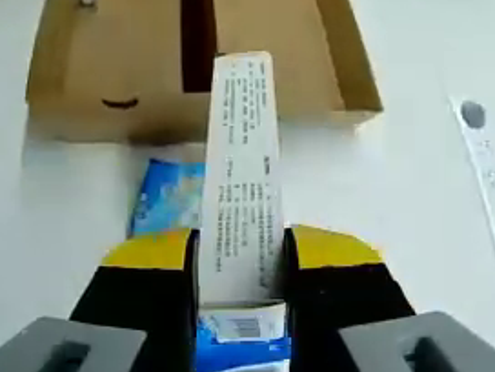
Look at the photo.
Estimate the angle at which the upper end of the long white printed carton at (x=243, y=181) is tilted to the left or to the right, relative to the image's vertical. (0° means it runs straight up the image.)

3° to the right

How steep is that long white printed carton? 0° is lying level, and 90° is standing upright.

12°

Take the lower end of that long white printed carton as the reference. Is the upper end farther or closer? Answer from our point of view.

farther

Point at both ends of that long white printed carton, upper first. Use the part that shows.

(x=249, y=51) and (x=237, y=310)

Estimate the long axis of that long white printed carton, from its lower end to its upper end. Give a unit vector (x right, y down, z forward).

x=0.03, y=-0.88, z=0.48

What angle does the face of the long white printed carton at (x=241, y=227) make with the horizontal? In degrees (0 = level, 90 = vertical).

16°

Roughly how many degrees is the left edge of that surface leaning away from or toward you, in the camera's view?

1° away from me

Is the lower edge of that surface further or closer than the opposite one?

closer

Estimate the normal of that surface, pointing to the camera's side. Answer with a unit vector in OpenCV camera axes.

x=0.00, y=-0.50, z=-0.87

